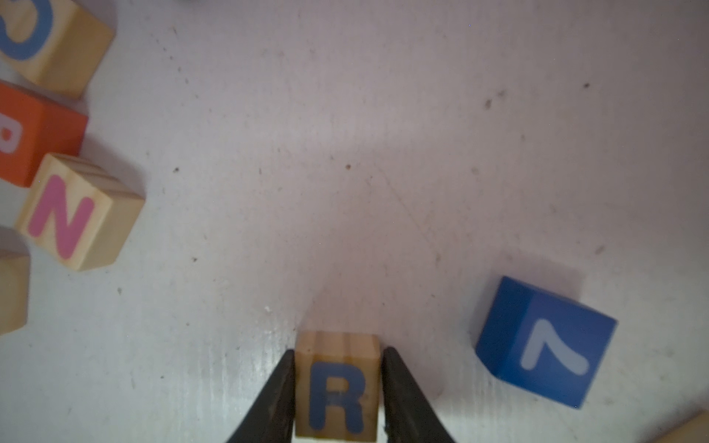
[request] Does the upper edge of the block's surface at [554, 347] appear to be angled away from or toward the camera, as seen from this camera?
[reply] Toward the camera.
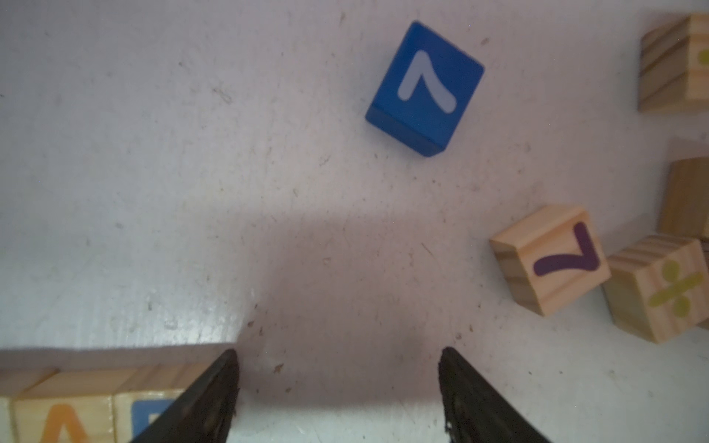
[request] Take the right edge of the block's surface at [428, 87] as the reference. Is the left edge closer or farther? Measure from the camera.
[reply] Closer.
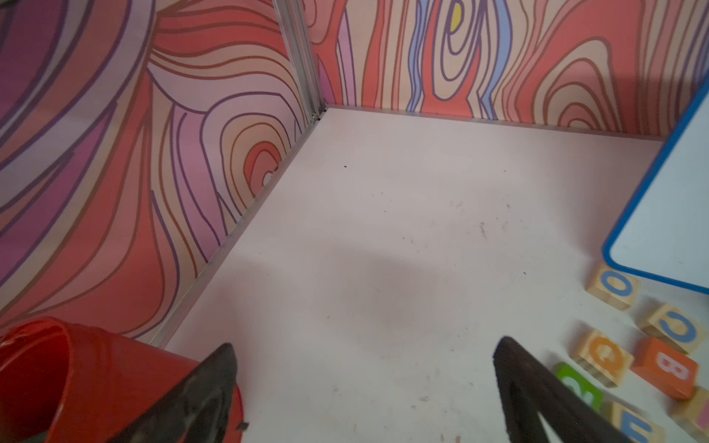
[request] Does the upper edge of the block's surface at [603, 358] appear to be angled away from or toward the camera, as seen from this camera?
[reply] Away from the camera.
